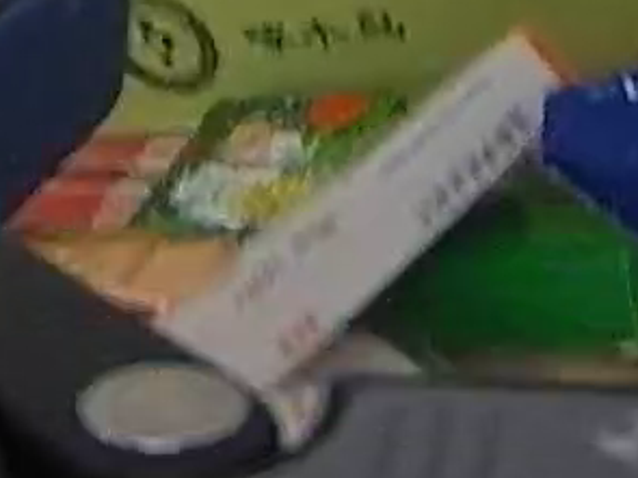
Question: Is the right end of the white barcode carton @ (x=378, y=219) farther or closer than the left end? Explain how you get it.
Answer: Ends: right (x=551, y=59); left (x=203, y=375)
Axis, left to right (right, down, forward): [0.63, -0.57, 0.54]
Result: farther

